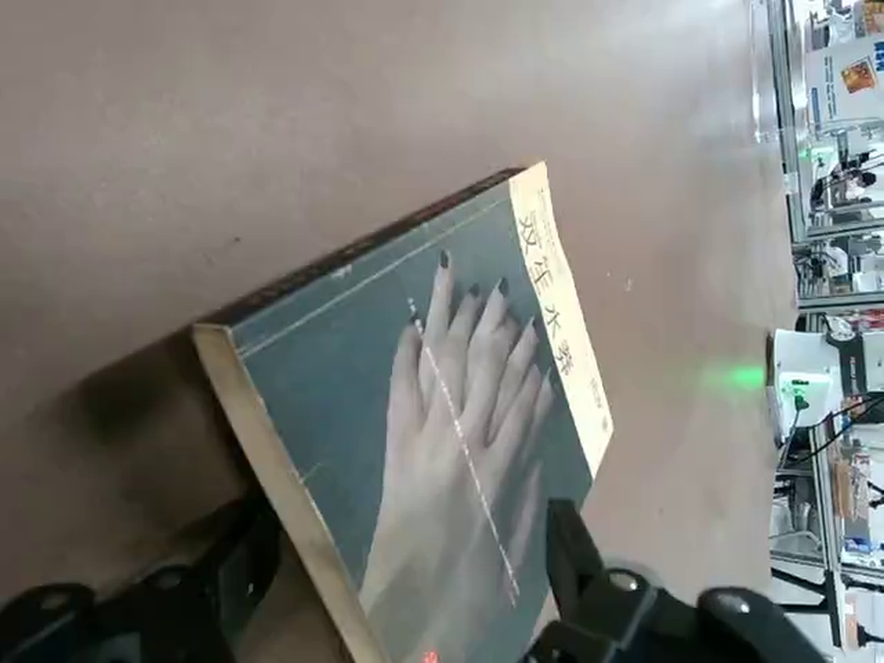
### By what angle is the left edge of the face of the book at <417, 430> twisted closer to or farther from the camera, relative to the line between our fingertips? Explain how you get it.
Normal (right, down, forward): [0.83, -0.13, -0.54]
Line between the fingertips: [1.00, 0.00, -0.02]
Result: closer to the camera by 58°

